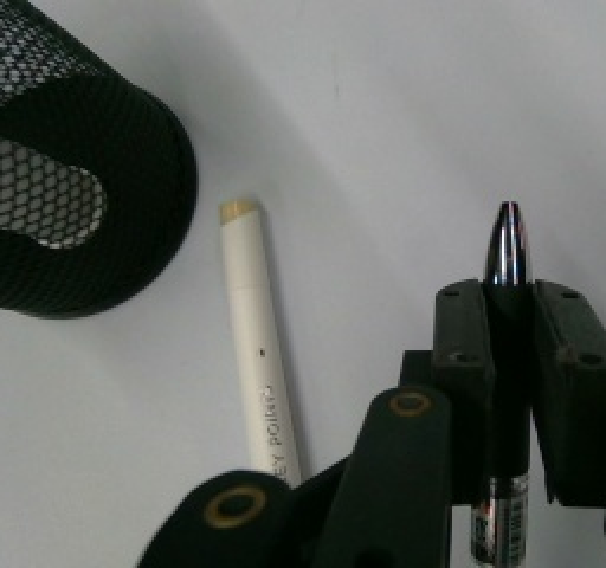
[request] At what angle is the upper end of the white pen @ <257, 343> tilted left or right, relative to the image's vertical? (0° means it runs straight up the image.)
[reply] 8 degrees left
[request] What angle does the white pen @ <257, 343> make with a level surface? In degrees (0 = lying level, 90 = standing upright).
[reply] 0 degrees
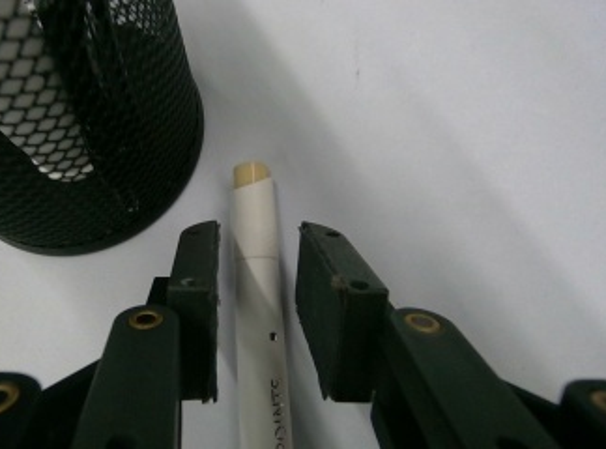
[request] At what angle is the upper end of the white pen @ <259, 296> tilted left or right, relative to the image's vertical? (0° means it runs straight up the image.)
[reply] 2 degrees left
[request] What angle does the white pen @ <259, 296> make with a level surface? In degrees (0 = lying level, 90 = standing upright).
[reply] 0 degrees
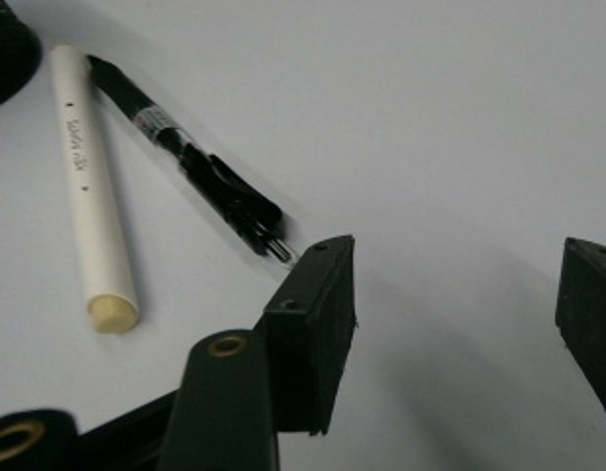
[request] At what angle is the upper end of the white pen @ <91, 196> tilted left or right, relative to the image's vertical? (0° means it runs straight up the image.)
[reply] 11 degrees left
